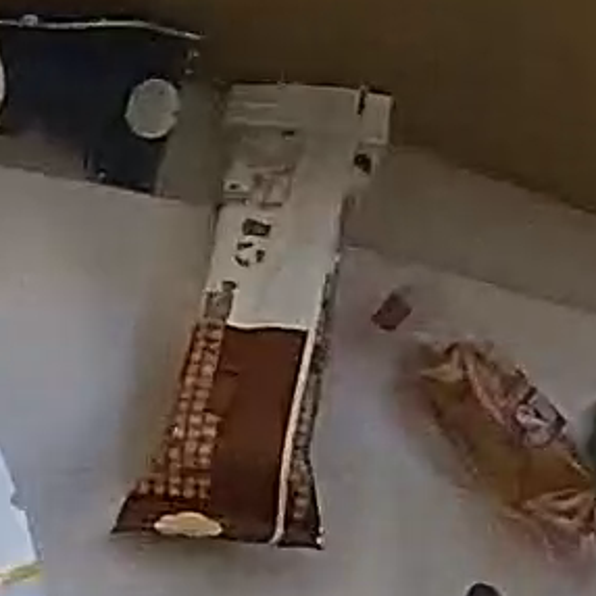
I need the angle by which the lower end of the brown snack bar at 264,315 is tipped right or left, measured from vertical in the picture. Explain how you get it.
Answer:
Ends: lower 218,553; upper 300,75
Result: 10° left
